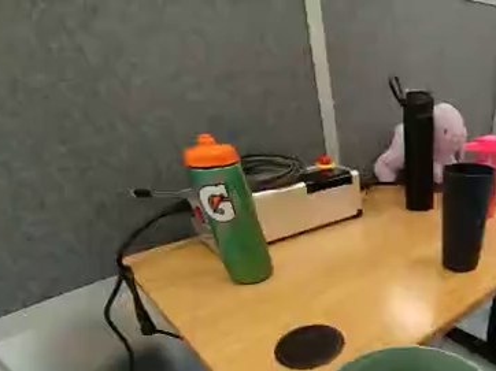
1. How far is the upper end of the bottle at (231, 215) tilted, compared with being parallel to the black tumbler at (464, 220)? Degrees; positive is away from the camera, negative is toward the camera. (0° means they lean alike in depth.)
4
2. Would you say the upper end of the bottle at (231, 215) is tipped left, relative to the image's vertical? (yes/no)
yes
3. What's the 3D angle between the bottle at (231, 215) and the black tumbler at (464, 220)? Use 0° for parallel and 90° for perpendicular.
4 degrees
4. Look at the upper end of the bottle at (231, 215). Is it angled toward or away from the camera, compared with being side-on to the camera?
toward
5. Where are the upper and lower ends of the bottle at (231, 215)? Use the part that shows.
(201, 134) and (256, 282)
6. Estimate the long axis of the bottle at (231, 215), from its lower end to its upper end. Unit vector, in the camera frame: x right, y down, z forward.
x=-0.22, y=-0.95, z=-0.20
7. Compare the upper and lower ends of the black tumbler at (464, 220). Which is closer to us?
upper
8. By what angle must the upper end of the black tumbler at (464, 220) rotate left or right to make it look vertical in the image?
turn it left by 7 degrees
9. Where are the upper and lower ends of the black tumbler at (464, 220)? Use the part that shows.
(471, 163) and (458, 272)
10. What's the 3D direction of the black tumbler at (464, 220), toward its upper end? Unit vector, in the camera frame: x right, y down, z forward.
x=-0.21, y=-0.94, z=-0.28
